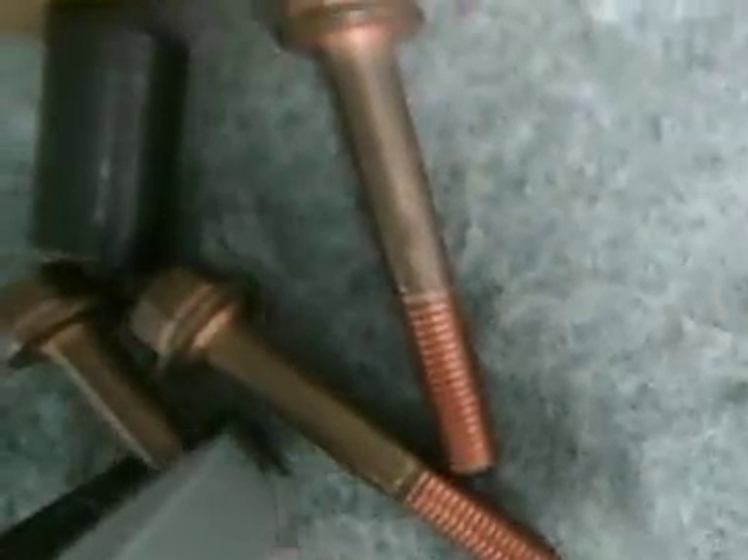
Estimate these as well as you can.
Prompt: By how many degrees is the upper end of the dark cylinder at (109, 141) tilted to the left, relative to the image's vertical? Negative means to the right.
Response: -7

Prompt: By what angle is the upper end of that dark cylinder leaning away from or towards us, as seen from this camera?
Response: 5 degrees towards

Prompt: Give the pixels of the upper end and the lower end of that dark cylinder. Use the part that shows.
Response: (127, 1) and (93, 275)

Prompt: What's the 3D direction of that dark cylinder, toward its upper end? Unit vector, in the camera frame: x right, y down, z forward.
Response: [0.21, -0.97, -0.15]

